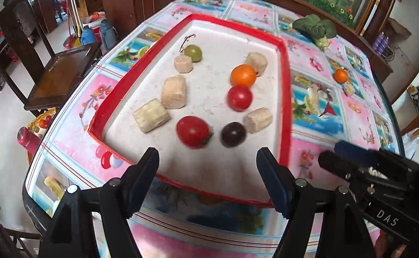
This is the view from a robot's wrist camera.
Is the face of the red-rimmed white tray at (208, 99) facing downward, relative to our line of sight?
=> No
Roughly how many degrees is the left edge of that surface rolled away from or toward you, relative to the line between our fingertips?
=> Toward me by 5°
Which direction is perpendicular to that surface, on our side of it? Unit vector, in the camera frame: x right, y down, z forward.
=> [0.12, -0.45, -0.88]
